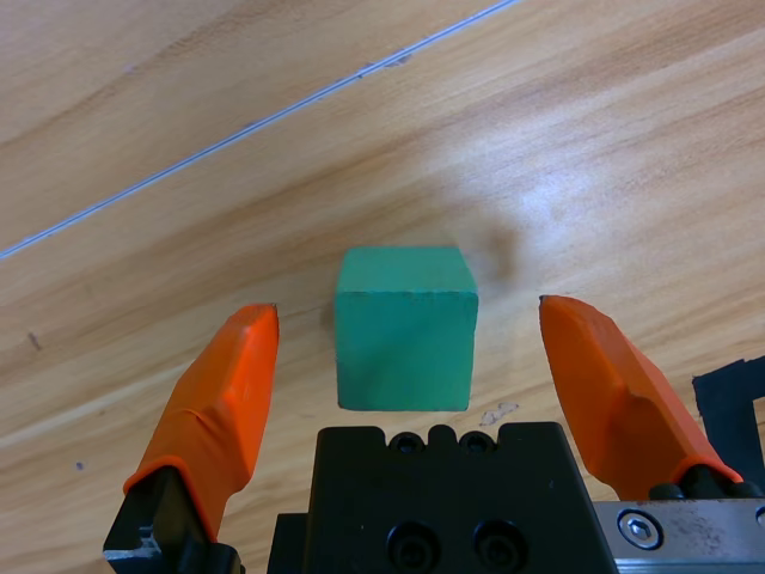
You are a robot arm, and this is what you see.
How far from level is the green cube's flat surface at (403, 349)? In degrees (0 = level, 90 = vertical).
1 degree
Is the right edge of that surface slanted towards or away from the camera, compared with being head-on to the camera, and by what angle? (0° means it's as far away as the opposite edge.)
3 degrees away
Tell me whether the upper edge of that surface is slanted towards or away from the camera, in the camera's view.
Towards
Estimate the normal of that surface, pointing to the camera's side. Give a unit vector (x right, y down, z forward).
x=0.00, y=0.38, z=-0.93
